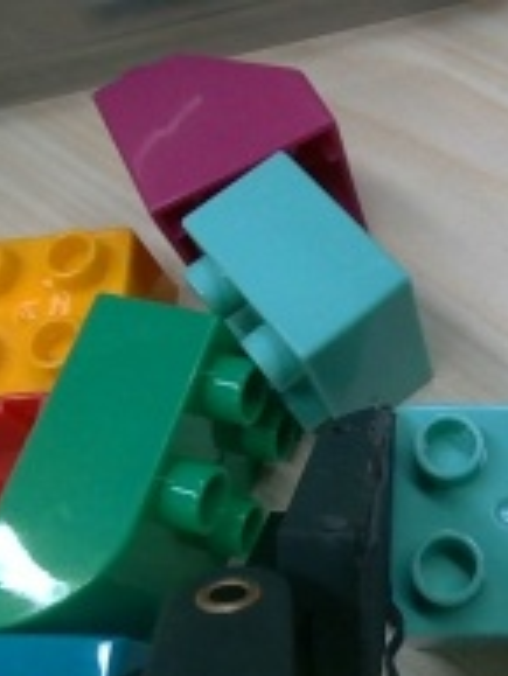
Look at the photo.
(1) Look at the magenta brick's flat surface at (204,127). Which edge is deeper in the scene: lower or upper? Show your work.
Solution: Normal (right, down, forward): [-0.29, -0.47, -0.83]
Result: upper
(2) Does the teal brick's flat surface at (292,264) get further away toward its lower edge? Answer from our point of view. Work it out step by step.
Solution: Normal (right, down, forward): [-0.29, -0.48, -0.83]
Result: no
